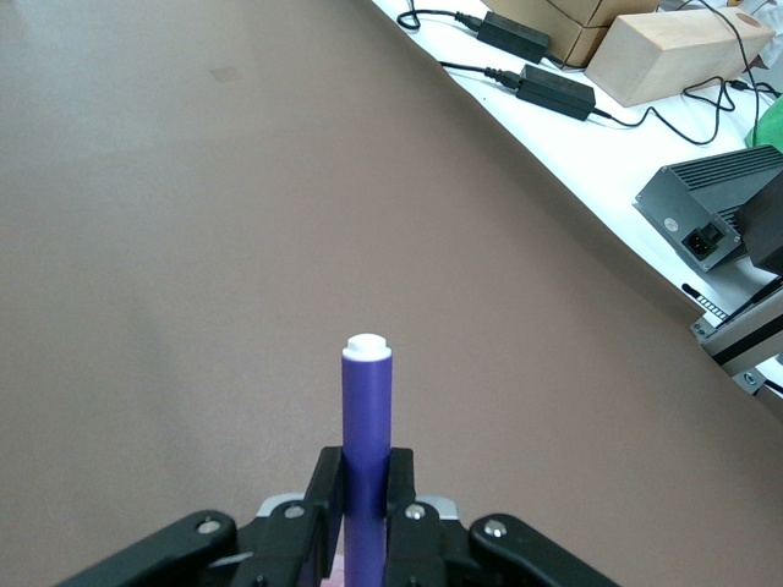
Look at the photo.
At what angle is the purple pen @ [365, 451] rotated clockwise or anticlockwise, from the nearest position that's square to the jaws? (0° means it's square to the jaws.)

clockwise by 2 degrees

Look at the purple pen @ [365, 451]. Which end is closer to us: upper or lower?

upper

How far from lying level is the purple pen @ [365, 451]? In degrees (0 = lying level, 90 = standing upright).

44 degrees

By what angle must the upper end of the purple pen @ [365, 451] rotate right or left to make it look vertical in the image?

0 degrees

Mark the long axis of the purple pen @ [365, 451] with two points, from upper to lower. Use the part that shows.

[366, 334] and [364, 586]

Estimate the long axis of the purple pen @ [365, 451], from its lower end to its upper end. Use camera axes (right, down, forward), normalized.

[0.01, -0.99, -0.15]

